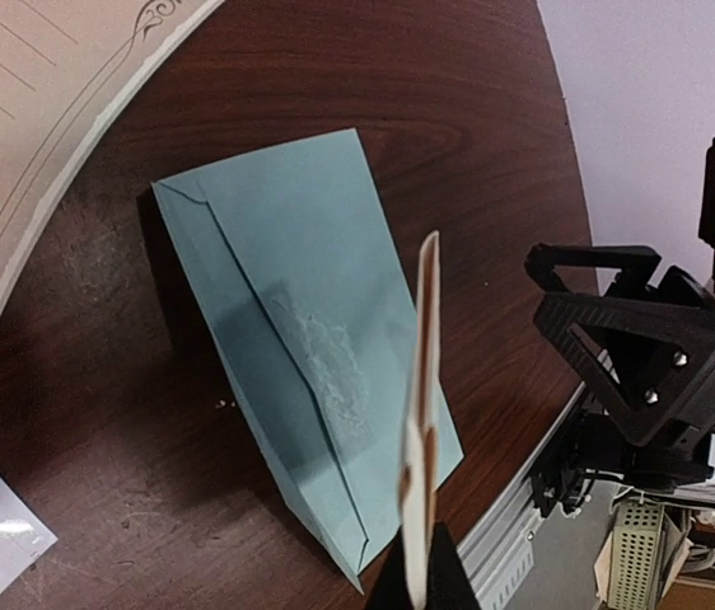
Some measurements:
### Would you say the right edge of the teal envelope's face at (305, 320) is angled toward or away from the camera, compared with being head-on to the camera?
away

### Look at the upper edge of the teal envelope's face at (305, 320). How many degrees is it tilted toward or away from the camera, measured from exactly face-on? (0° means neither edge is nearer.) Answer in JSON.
{"direction": "none", "degrees": 0}

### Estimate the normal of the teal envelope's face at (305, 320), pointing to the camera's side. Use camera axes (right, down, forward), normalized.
[0.66, -0.02, -0.75]

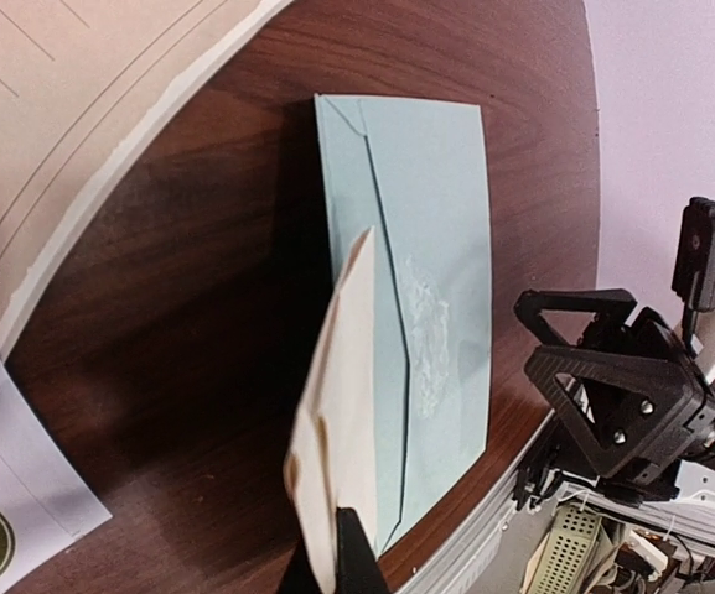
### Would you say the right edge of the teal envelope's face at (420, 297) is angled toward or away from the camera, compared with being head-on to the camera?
away

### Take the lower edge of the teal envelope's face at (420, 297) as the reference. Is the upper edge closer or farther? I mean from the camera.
closer

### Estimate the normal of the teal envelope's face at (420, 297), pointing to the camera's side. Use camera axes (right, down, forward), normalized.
[0.73, 0.15, -0.66]

